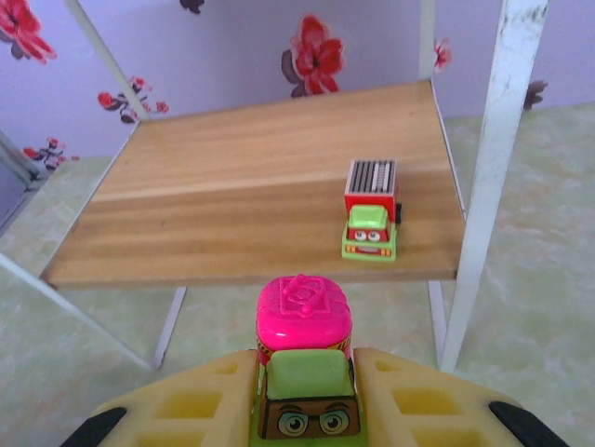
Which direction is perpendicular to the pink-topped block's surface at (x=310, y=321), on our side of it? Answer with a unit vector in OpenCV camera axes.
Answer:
[-0.01, -0.83, -0.56]
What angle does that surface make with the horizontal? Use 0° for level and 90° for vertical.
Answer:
19 deg.
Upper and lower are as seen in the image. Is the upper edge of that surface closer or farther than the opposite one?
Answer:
Farther.
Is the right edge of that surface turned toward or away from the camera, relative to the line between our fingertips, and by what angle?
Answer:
1 deg away from the camera.
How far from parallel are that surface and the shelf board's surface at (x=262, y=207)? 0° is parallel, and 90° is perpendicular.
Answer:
19 deg.
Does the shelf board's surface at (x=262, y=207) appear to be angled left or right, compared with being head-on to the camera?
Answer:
Left.
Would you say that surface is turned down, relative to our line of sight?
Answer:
No.
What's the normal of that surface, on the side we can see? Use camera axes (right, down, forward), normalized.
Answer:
[-0.22, -0.64, -0.73]
